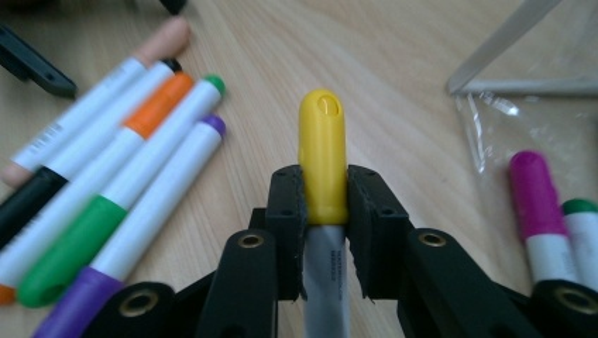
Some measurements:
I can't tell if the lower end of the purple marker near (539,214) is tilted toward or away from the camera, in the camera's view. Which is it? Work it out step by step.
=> Ends: lower (557,282); upper (523,151)
Axis, upper to lower (right, down, forward): (-0.15, 0.85, -0.50)
Result: Toward
